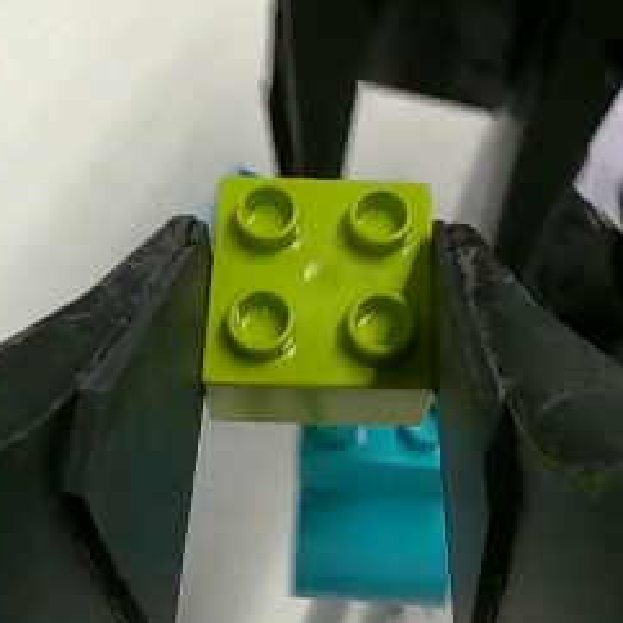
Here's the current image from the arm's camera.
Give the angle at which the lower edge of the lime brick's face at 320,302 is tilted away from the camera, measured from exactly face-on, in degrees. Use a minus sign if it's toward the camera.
-21
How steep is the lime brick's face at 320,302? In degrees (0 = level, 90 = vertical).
34°
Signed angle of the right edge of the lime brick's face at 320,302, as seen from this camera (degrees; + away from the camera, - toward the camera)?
1
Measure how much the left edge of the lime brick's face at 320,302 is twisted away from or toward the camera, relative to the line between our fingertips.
toward the camera by 3°
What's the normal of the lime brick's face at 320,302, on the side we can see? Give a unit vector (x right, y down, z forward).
x=0.01, y=-0.36, z=-0.93
